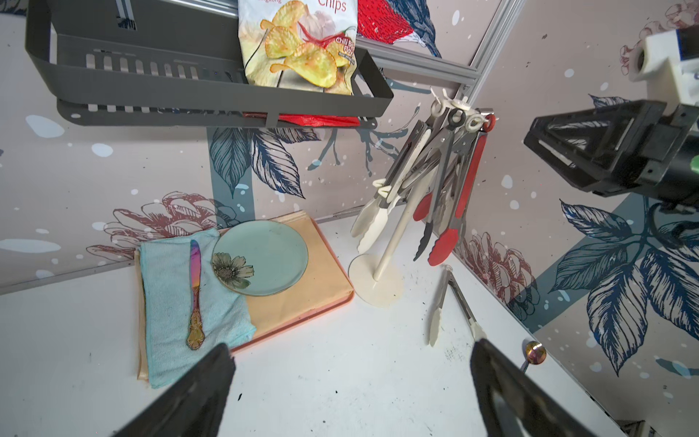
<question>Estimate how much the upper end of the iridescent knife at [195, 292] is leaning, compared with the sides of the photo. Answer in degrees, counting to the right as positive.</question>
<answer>-1</answer>
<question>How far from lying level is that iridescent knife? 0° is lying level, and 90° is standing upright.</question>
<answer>1 degree</answer>
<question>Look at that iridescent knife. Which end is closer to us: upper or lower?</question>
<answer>lower</answer>
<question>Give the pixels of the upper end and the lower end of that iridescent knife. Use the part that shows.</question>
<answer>[195, 239] and [196, 349]</answer>
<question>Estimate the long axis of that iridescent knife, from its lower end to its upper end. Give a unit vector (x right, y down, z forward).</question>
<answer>[-0.41, -0.66, 0.63]</answer>
